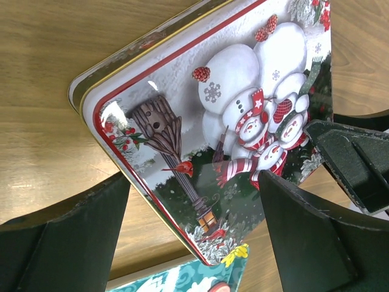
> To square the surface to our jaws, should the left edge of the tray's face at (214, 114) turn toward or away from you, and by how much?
turn it away from me by 31°
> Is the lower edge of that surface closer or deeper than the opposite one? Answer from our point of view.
deeper
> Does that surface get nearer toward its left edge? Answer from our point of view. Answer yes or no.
yes
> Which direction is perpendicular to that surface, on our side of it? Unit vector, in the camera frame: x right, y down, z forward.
(0.50, 0.34, -0.79)
